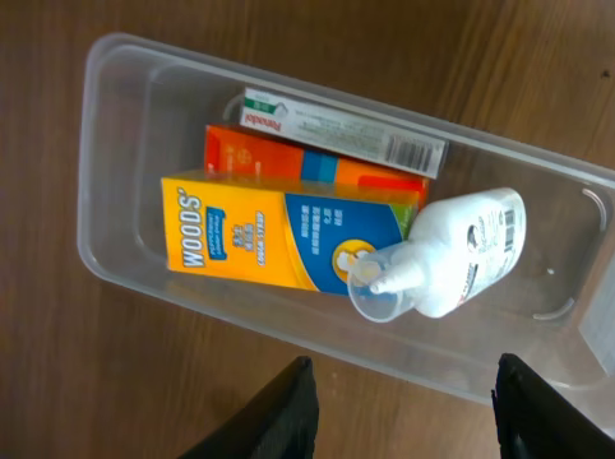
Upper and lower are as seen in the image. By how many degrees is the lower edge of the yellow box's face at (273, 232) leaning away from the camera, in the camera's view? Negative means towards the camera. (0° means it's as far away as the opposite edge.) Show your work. Normal (right, down, forward): [-0.35, 0.24, -0.91]
Result: 16
